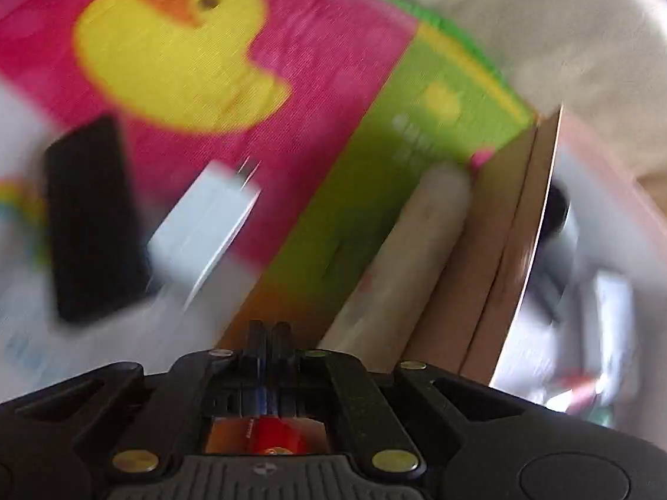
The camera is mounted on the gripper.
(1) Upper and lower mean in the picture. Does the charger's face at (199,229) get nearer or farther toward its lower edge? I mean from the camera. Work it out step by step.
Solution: Normal (right, down, forward): (0.39, -0.29, -0.88)
Result: Nearer.
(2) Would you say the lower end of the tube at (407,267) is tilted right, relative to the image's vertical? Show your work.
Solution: Ends: lower (353,367); upper (454,165)
Result: No.
